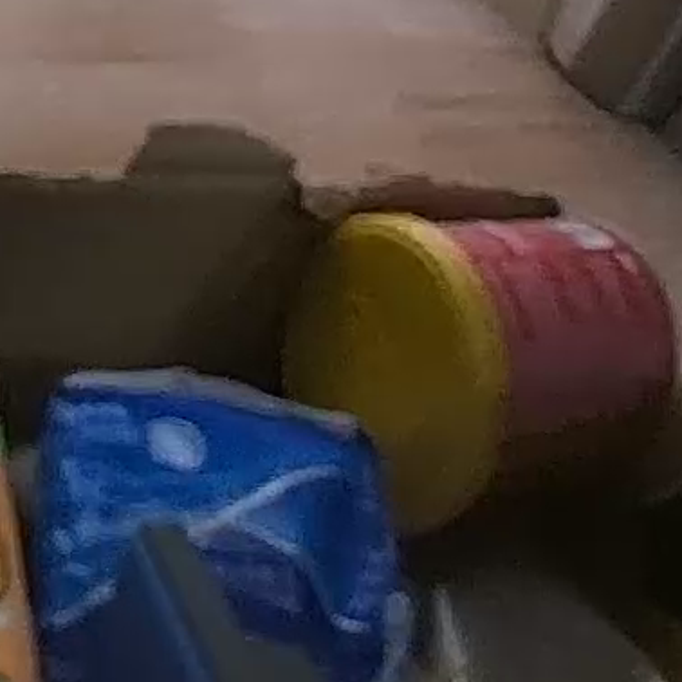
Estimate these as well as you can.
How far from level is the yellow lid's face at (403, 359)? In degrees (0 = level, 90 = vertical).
89 degrees.
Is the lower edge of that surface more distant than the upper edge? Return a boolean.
True
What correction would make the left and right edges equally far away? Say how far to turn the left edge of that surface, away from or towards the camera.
Turn it 45 degrees towards the camera.
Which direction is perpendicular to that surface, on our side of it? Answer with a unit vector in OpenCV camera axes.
x=-0.74, y=0.11, z=-0.66
